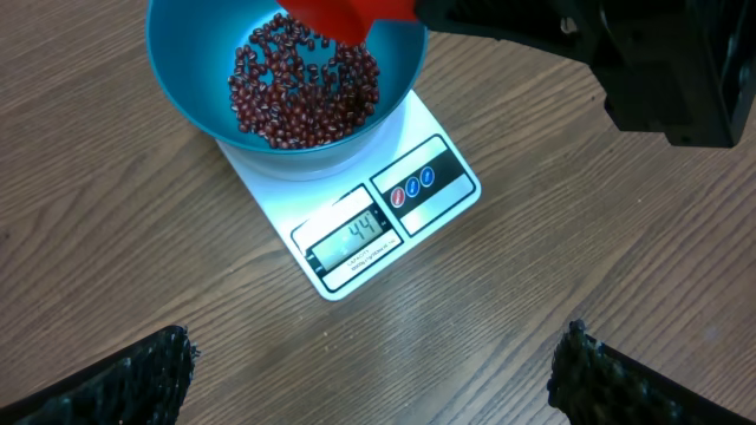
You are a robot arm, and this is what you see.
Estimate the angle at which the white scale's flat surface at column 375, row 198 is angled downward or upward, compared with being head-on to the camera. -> 8° up
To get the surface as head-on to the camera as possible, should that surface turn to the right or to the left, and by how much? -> Turn it 6° left
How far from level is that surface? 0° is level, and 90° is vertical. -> 7°
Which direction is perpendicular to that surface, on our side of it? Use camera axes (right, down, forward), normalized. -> x=0.12, y=-0.10, z=-0.99
